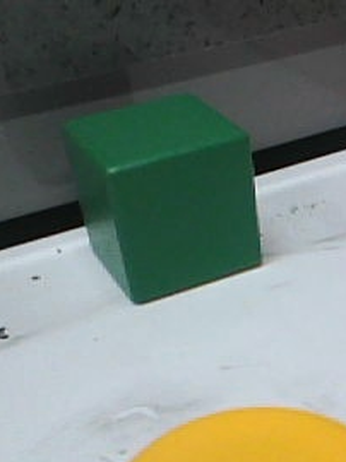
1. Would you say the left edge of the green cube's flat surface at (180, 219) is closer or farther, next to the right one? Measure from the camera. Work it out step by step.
Normal (right, down, forward): [0.34, 0.38, -0.86]
Result: closer
